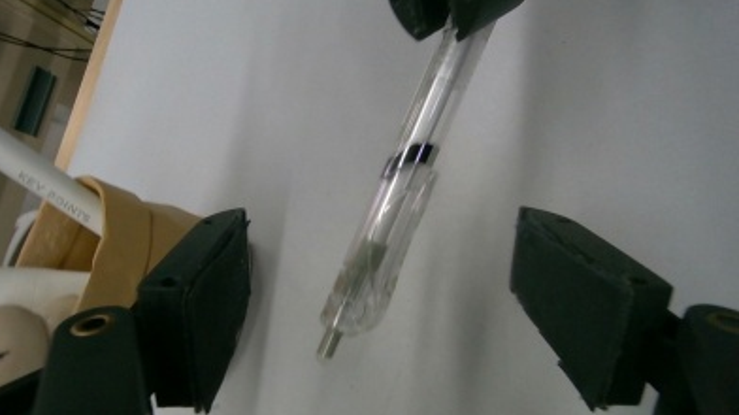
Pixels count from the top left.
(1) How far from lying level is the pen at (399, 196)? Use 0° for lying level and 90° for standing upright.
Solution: 8 degrees
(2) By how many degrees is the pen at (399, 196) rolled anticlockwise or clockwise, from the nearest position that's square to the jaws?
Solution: clockwise by 21 degrees
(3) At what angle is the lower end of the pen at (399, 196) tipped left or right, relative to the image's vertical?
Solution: left by 22 degrees
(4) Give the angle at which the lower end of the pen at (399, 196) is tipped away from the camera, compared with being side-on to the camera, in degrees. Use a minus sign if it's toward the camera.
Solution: 0
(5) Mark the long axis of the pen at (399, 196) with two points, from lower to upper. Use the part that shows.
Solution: (331, 363) and (471, 16)
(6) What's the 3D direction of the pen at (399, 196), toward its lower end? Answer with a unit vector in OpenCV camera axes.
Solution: (-0.37, 0.93, 0.06)
